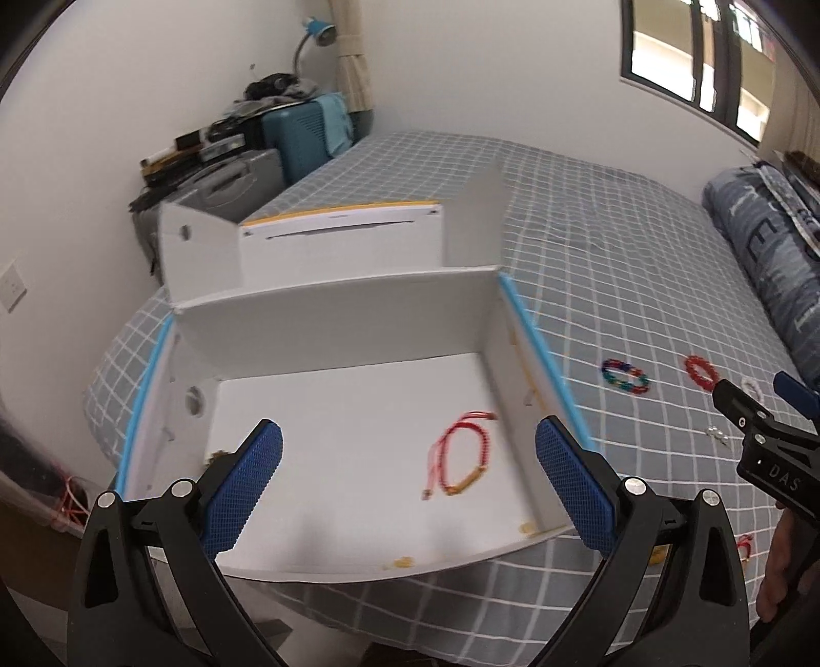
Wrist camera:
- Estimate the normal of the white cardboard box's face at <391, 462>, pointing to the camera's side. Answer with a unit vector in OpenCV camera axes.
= [0.00, -0.67, -0.74]
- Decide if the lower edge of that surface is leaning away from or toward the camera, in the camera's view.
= Toward.
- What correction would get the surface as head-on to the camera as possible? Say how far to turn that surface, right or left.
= Turn it 3 degrees right.
